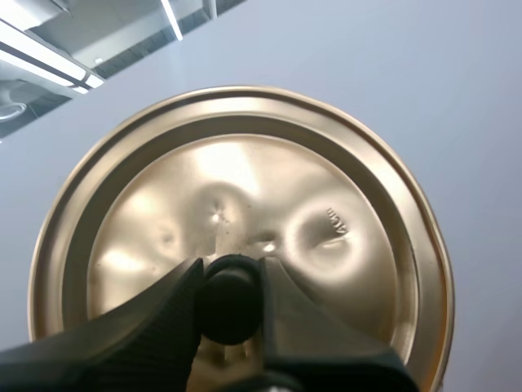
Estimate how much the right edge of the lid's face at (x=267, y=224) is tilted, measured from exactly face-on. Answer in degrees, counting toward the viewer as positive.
2
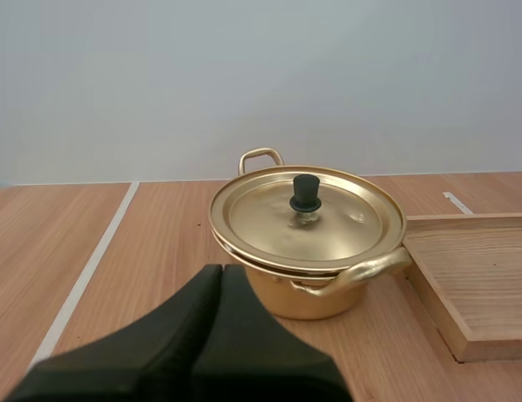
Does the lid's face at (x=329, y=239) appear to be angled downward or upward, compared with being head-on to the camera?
Up
